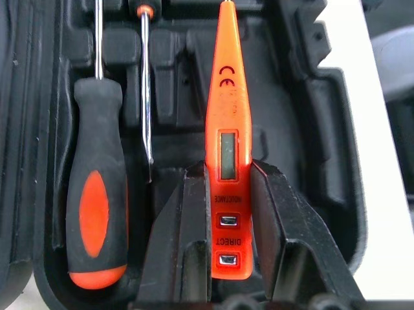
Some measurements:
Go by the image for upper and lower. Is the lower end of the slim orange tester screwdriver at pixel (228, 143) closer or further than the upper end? closer
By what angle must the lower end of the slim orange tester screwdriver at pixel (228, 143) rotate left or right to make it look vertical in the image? turn it left by 1°
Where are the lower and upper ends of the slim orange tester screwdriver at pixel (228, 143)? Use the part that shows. (229, 280) and (226, 0)
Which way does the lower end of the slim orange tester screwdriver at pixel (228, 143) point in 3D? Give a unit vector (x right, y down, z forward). (0.01, 1.00, -0.08)
